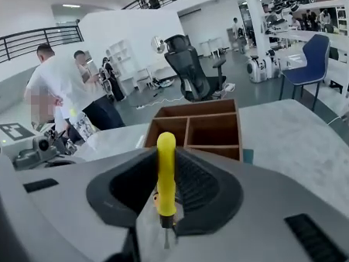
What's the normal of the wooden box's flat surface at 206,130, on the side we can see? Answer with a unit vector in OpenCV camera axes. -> (-0.33, 0.69, -0.64)
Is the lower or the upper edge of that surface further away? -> the lower edge
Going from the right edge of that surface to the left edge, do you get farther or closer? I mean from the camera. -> farther
